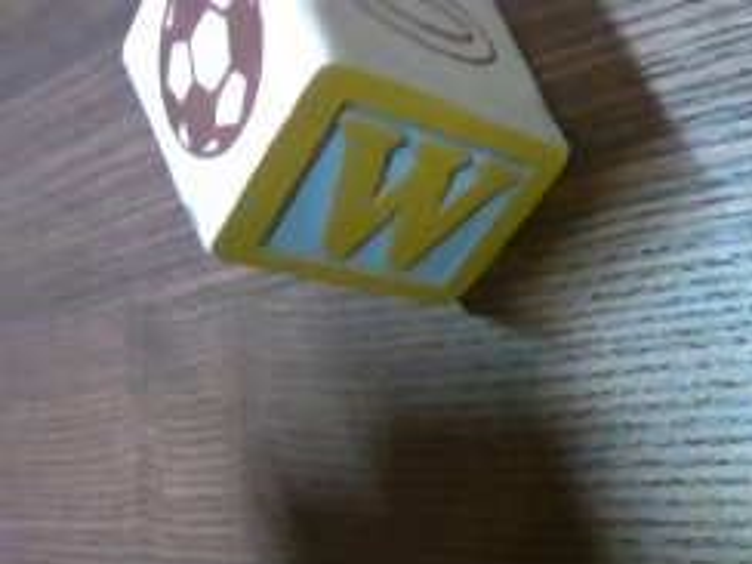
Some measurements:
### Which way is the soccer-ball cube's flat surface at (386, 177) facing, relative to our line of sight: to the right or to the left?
To the right.

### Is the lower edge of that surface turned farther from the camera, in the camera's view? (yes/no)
Yes.

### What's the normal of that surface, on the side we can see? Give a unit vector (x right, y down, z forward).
(0.25, 0.73, -0.64)

